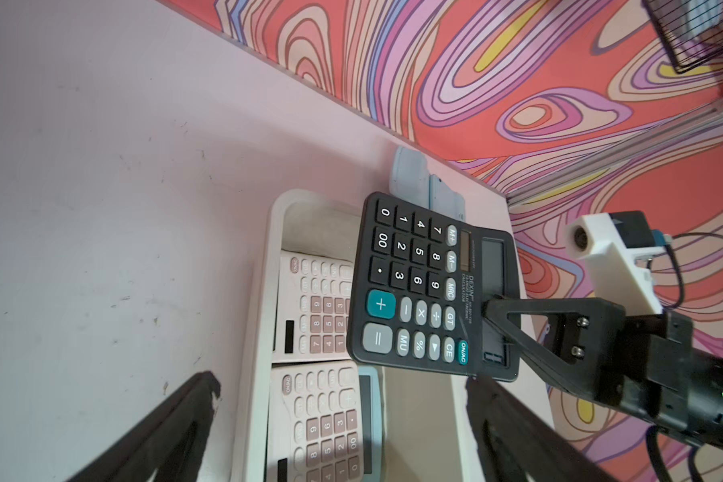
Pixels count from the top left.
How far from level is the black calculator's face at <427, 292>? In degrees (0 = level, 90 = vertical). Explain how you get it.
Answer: Normal (right, down, forward): x=0.45, y=-0.19, z=-0.87
Up: x=0.59, y=-0.30, z=-0.75
Result: 12 deg
